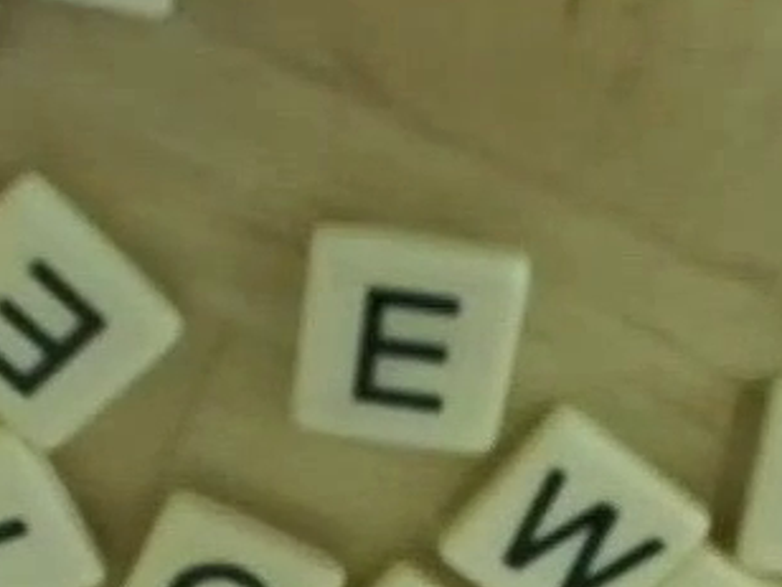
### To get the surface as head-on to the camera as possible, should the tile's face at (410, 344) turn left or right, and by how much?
turn it right by 1°

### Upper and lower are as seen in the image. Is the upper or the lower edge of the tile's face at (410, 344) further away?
lower

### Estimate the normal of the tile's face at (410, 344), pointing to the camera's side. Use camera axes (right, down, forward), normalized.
[-0.02, 0.41, -0.91]

